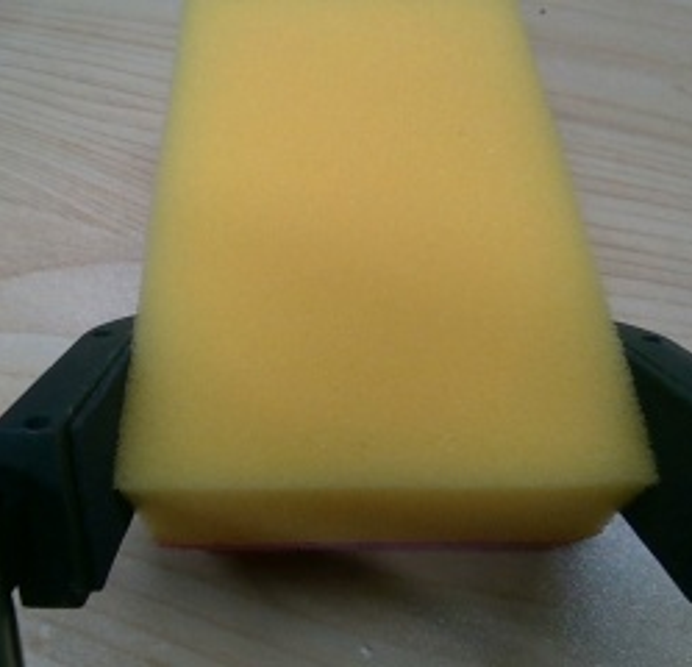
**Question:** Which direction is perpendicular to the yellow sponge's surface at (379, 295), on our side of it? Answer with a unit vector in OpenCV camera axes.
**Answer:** [0.06, -0.46, -0.89]

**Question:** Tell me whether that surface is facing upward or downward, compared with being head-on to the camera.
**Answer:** Upward.

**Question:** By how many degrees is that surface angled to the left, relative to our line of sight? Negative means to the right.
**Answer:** -7

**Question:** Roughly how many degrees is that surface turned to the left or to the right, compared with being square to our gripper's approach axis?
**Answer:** To the right by 1°.

